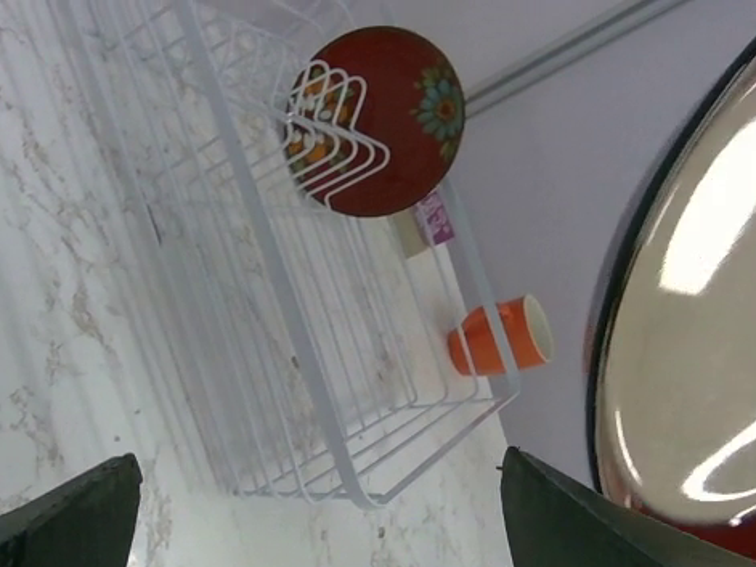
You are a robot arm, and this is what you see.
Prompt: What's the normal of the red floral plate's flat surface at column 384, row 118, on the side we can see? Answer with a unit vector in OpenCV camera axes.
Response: (-0.09, -0.06, -0.99)

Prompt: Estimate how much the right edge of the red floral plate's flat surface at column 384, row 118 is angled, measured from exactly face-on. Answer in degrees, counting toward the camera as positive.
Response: 5

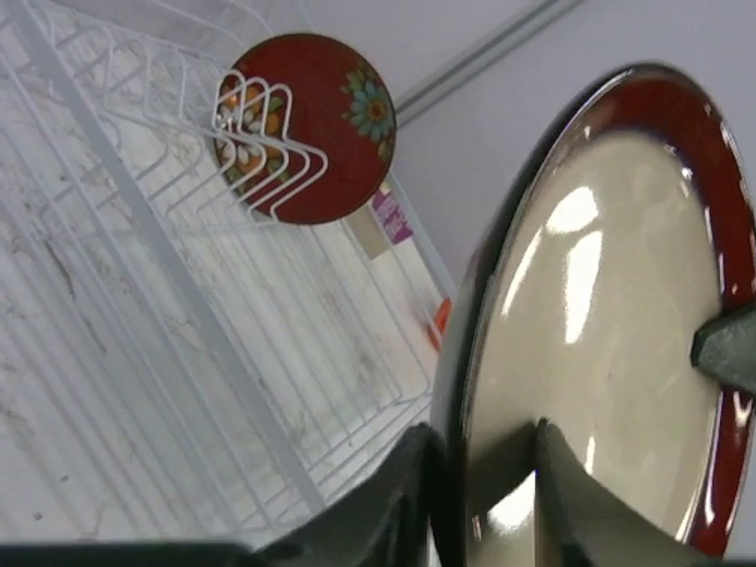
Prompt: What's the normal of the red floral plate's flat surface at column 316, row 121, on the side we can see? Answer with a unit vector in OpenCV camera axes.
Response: (-0.09, -0.04, -0.99)

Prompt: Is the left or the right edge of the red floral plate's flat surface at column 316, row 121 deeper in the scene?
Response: The left edge

